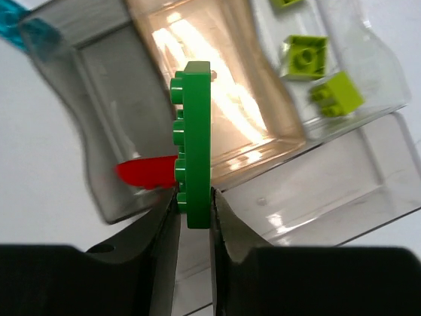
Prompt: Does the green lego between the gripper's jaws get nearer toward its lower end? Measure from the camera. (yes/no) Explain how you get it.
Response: Ends: lower (196,228); upper (191,61)
Axis, upper to lower (right, down, forward): x=0.00, y=0.91, z=0.42
Result: no

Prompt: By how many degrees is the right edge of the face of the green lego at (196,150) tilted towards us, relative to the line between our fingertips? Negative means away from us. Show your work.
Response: Normal (right, down, forward): x=-0.01, y=0.42, z=-0.91
Line between the fingertips: x=1.00, y=0.01, z=0.01
Result: 1

